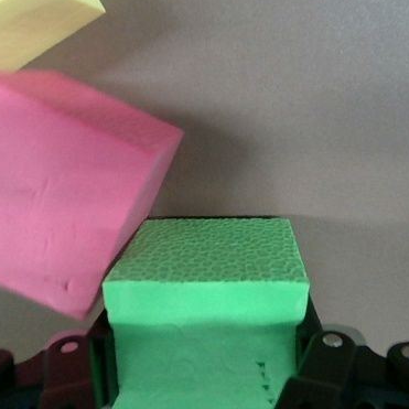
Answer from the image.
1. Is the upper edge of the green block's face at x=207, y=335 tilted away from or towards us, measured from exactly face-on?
towards
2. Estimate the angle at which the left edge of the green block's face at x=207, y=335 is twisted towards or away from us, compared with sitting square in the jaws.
away by 1°
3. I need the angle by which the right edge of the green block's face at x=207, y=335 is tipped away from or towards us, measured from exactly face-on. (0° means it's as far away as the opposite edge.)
towards by 5°
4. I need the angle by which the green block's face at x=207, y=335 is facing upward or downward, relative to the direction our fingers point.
down by 3°
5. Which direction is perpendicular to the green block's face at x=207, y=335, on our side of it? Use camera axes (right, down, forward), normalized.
x=-0.09, y=0.29, z=-0.95
